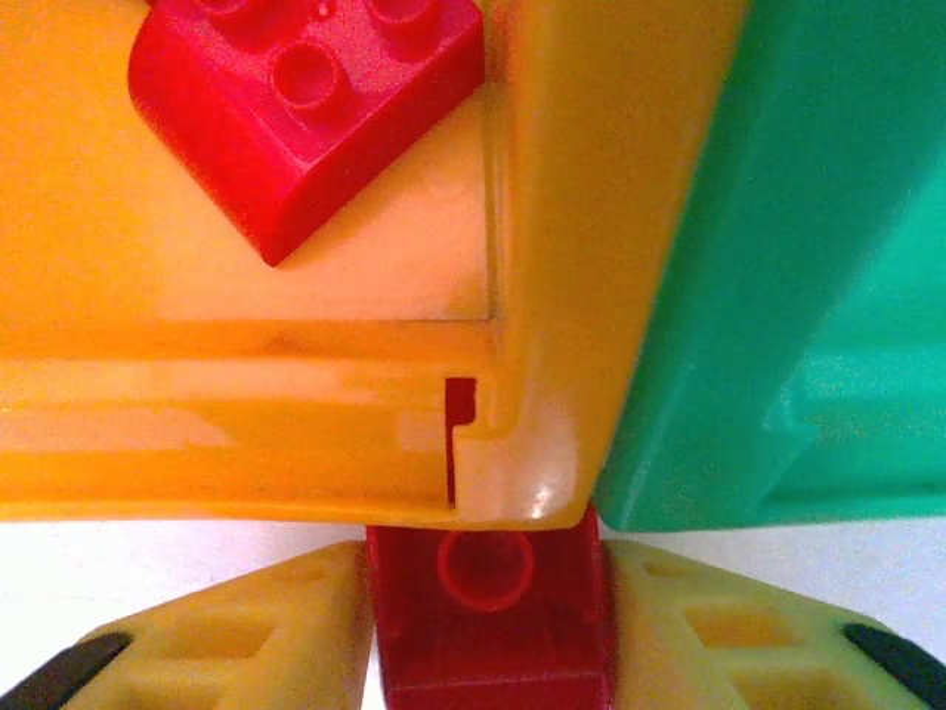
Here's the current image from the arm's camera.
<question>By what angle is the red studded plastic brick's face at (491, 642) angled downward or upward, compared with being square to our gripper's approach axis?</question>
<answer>Upward by 35 degrees</answer>
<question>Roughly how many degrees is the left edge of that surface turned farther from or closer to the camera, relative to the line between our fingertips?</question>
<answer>Closer to the camera by 1 degree</answer>
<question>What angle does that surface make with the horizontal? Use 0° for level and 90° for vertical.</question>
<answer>15 degrees</answer>
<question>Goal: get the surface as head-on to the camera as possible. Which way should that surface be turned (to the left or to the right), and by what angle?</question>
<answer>Turn it to the left by 2 degrees</answer>
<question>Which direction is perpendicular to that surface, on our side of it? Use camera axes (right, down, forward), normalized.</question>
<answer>(0.00, -0.16, -0.99)</answer>
